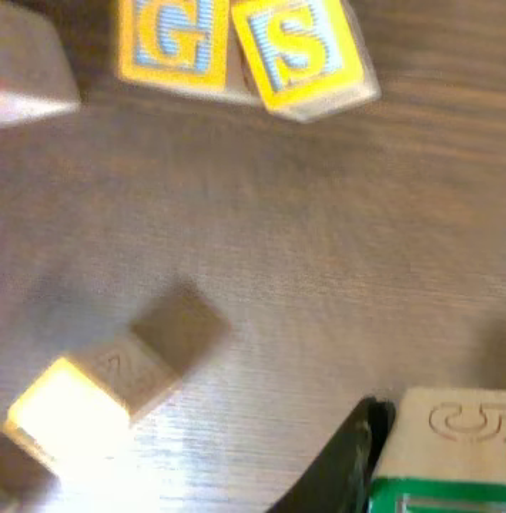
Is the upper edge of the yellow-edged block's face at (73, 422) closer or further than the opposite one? Closer.
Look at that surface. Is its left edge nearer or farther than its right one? Farther.
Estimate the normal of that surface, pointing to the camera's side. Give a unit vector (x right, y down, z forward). (-0.37, 0.17, -0.91)
